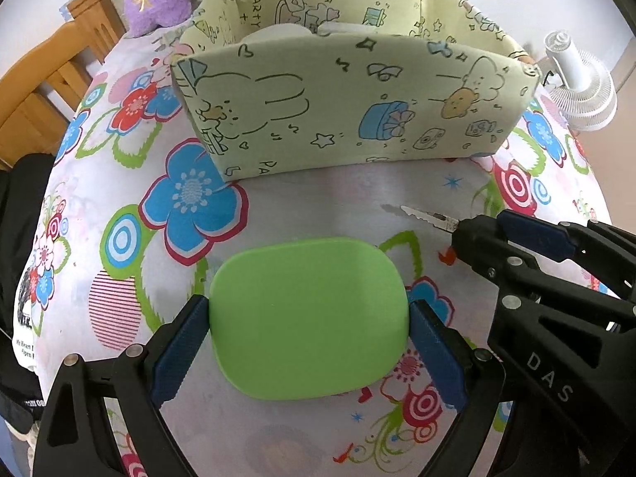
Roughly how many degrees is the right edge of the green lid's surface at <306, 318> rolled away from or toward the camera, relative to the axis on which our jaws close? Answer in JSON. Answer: {"direction": "toward", "degrees": 1}
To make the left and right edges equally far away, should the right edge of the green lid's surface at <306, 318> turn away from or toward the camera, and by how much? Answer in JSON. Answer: {"turn": "none", "degrees": 0}
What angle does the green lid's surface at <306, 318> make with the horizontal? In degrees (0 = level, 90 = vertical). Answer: 3 deg.
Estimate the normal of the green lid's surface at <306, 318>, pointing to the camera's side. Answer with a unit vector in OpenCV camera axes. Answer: (0.04, -0.22, -0.97)
